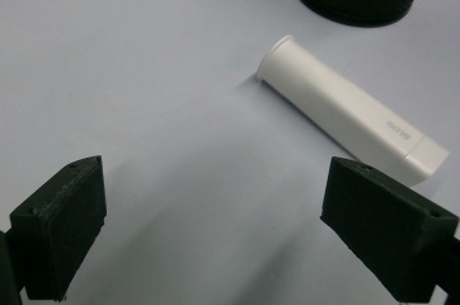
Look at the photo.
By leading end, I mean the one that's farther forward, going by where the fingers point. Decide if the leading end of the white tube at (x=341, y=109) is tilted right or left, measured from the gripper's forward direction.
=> Left.
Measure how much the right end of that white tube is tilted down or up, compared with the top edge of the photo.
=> Down by 38°.
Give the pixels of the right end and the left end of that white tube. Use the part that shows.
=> (x=428, y=177) and (x=268, y=52)
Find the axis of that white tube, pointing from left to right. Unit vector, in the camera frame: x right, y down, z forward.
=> x=0.70, y=0.69, z=-0.18
